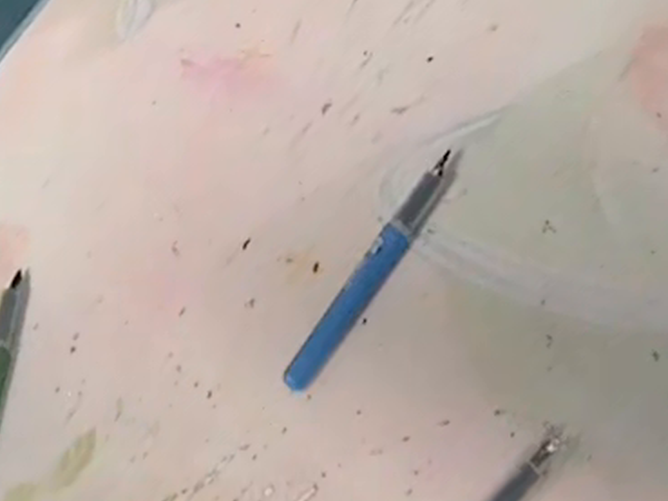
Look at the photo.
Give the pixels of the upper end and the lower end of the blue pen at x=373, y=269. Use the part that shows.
x=455, y=153 and x=290, y=389

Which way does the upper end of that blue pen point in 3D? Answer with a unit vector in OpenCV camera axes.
x=0.60, y=-0.77, z=0.20

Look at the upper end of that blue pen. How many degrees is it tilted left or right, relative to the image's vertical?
right by 35 degrees

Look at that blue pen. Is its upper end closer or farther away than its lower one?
farther away

